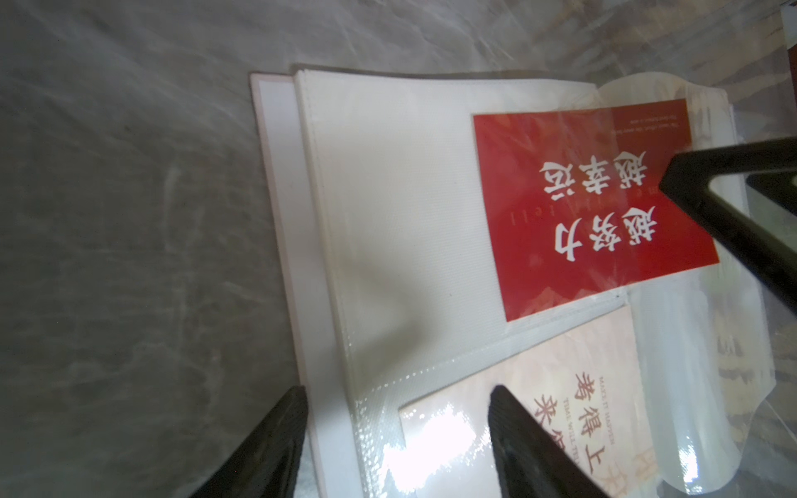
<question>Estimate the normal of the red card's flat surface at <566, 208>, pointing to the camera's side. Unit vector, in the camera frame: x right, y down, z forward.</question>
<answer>(0.26, -0.03, -0.97)</answer>
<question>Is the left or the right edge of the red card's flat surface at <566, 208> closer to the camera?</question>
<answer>left</answer>
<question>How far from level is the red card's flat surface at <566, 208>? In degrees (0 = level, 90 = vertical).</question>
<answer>5 degrees</answer>
